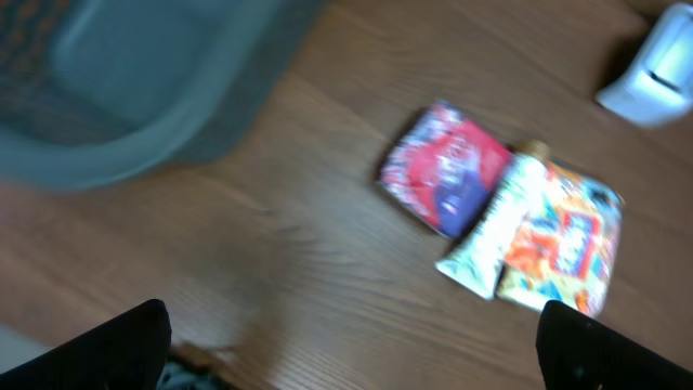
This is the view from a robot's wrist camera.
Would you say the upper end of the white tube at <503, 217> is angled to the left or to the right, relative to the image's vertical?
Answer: To the right
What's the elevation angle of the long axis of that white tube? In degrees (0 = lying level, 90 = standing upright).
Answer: 0°
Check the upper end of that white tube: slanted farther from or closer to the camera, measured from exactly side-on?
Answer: Farther from the camera
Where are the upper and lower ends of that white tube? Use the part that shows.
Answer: <542, 143> and <465, 287>
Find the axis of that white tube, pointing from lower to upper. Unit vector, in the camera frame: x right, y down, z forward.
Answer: [0.51, -0.85, 0.12]
